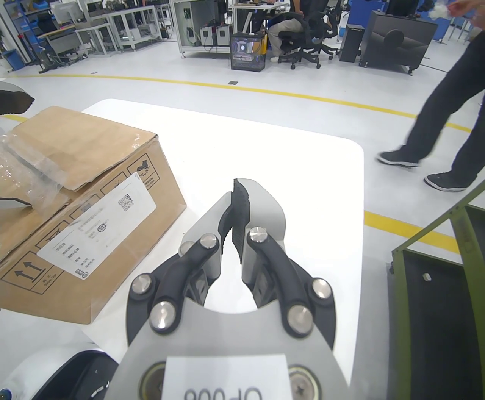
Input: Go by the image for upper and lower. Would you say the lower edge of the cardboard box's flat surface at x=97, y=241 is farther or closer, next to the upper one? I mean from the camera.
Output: farther
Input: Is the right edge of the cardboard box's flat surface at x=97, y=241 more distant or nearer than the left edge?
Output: more distant
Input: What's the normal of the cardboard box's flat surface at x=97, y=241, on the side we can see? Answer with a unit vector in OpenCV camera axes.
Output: x=0.88, y=0.36, z=-0.31
